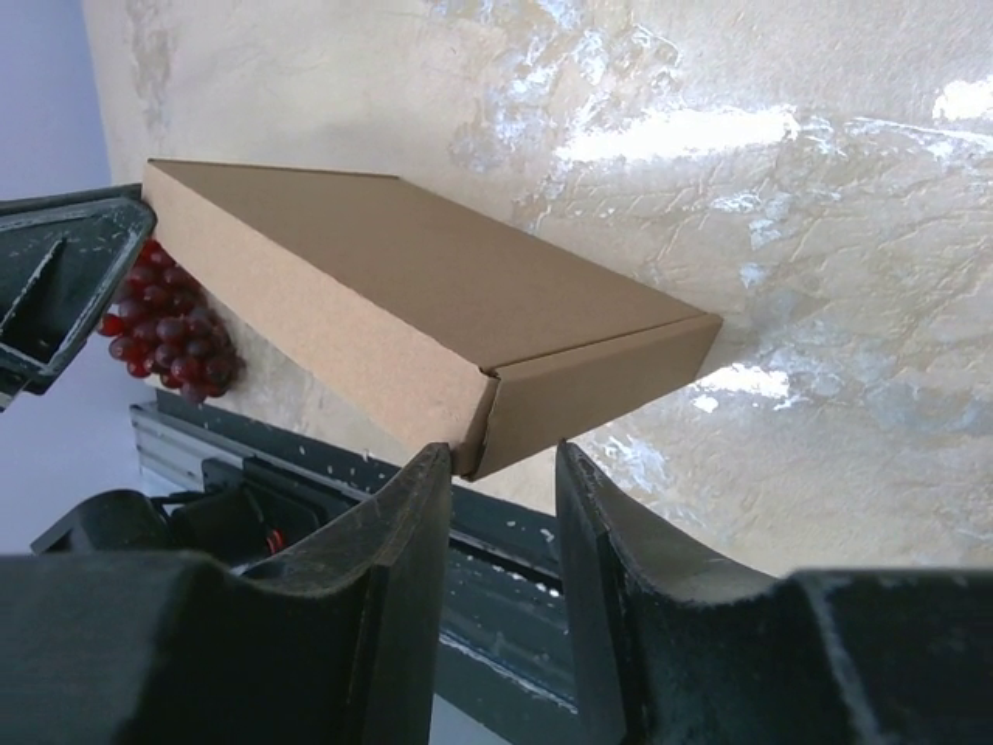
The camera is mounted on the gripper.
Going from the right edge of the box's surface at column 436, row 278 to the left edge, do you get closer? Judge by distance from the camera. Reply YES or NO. YES
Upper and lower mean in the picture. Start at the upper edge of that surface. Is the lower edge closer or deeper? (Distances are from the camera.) closer
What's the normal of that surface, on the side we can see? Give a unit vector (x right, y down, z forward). (0.23, -0.88, -0.42)
